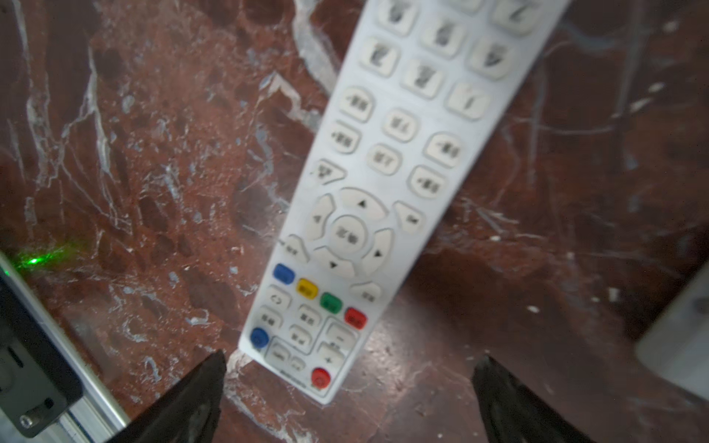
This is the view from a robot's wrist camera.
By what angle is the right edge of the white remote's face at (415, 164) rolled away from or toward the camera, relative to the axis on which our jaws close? 13° toward the camera.
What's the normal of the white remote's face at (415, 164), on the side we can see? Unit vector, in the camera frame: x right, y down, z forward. x=-0.18, y=0.24, z=-0.95
